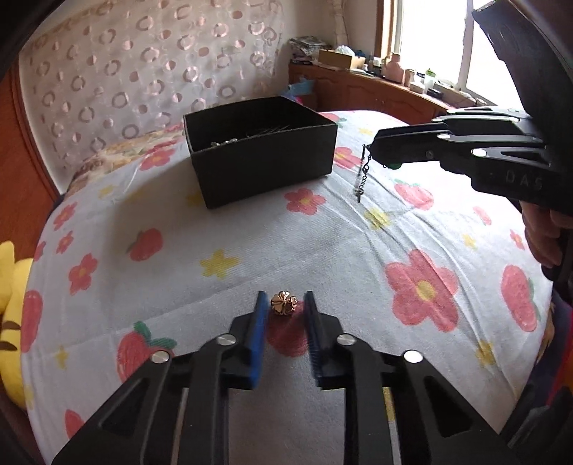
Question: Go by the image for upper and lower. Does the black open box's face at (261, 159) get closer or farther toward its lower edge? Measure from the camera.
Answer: farther

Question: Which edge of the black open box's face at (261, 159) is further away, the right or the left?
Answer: right

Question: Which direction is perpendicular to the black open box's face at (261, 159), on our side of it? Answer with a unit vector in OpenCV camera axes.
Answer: x=0.42, y=0.69, z=-0.59

